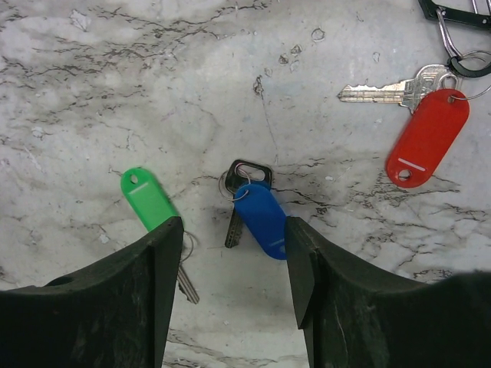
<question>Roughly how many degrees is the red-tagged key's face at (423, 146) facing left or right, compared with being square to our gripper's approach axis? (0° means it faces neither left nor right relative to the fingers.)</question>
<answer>16° left</answer>
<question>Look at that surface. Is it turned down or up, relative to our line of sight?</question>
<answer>Down</answer>
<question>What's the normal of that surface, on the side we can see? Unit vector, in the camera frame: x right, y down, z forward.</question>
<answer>[-0.22, 0.29, -0.93]</answer>
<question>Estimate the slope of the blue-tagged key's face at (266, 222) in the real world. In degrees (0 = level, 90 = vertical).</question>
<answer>5°</answer>
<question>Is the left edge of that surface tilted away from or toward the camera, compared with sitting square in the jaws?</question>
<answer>Away</answer>
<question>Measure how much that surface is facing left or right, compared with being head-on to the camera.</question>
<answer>9° left</answer>
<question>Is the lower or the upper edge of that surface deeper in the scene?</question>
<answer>Lower</answer>
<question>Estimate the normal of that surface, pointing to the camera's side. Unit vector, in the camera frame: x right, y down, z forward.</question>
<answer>[-0.20, 0.34, -0.92]</answer>
